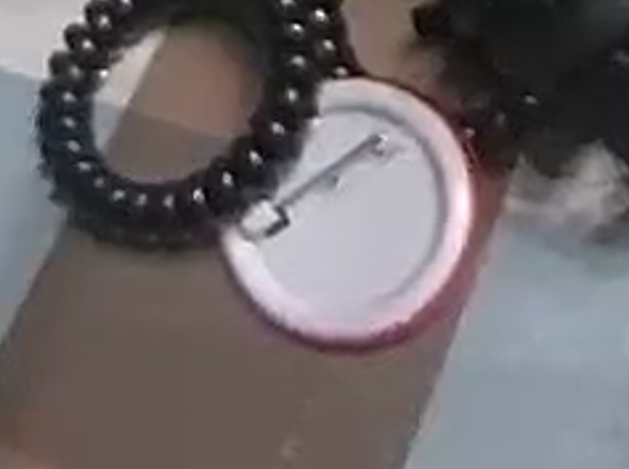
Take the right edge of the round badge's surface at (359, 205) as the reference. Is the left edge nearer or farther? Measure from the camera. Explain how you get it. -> Normal (right, down, forward): x=-0.52, y=-0.15, z=-0.84
Result: Farther
